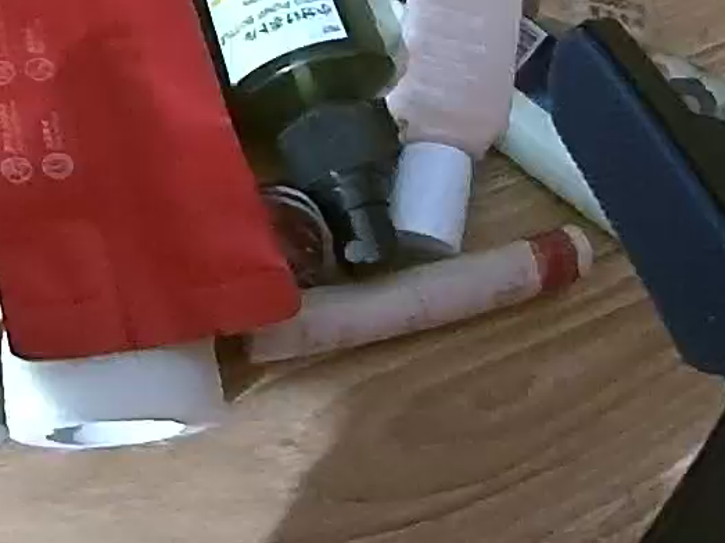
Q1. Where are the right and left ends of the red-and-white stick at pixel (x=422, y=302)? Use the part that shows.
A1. (x=594, y=245) and (x=245, y=343)

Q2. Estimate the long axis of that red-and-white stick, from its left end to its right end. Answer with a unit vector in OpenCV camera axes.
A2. [0.91, -0.21, 0.35]

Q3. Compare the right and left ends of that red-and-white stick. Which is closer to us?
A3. Left.

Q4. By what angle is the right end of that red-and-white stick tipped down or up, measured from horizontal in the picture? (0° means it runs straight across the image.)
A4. 16° up.

